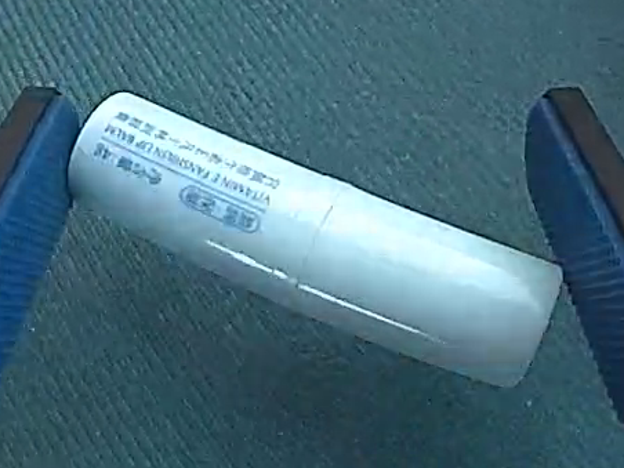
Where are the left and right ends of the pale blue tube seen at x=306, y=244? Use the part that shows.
x=78, y=129 and x=542, y=340
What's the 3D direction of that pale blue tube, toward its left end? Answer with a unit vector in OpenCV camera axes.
[-0.90, -0.42, 0.13]
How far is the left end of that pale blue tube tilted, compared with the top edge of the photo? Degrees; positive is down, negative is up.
-24
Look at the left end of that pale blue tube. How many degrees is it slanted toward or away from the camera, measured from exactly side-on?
away by 8°
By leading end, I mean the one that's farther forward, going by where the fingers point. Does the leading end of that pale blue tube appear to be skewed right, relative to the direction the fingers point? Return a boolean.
false
